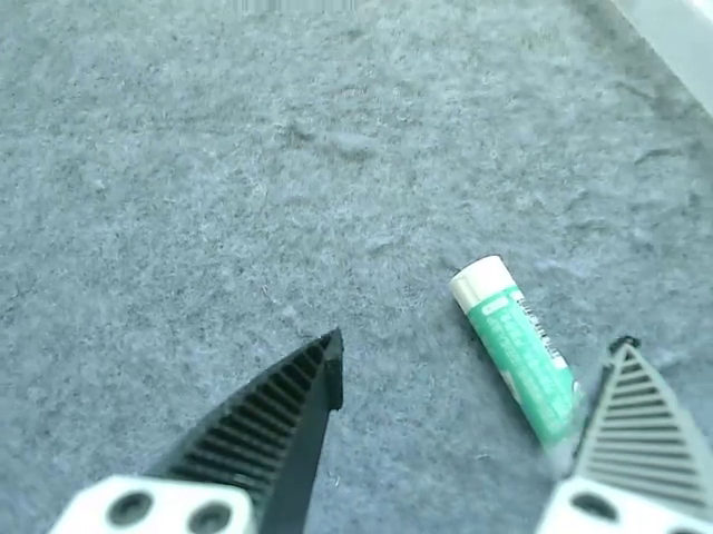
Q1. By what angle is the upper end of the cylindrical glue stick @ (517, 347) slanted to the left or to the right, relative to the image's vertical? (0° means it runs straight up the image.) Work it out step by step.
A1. Ends: upper (470, 264); lower (571, 439)
Result: 30° to the left

